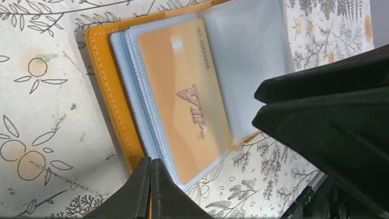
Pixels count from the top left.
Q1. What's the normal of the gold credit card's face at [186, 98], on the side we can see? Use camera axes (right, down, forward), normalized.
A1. [0.77, -0.03, -0.64]

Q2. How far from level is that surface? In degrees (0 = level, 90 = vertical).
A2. 2°

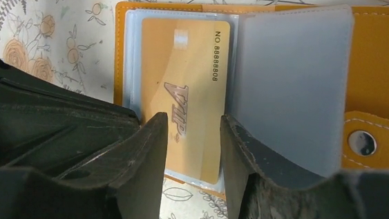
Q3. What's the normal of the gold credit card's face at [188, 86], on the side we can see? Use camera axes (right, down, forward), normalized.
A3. [-0.52, 0.23, -0.82]

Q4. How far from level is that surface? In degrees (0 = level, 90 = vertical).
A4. 6°

